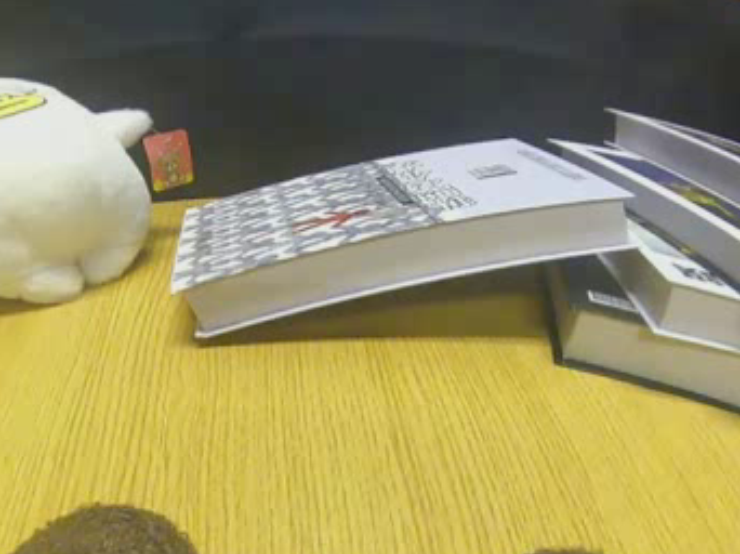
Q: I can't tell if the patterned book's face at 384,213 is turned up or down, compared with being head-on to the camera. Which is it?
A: up
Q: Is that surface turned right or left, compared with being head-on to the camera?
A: left
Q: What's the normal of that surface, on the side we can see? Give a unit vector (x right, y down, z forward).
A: x=-0.26, y=-0.88, z=-0.41
